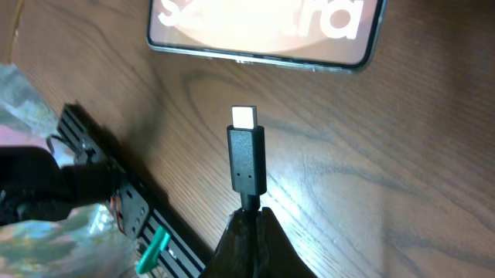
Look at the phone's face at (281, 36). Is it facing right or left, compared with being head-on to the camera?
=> left
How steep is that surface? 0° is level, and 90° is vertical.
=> 11°
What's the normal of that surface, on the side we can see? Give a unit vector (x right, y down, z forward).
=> (-0.40, 0.16, -0.90)
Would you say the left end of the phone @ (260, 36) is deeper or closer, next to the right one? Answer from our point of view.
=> deeper
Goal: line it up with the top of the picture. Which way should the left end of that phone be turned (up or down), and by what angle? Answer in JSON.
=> {"turn": "down", "degrees": 4}
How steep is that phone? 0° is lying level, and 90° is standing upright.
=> 8°
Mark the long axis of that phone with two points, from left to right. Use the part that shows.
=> (146, 29) and (376, 45)
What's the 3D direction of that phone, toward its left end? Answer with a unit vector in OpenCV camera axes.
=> (-0.91, -0.22, 0.36)
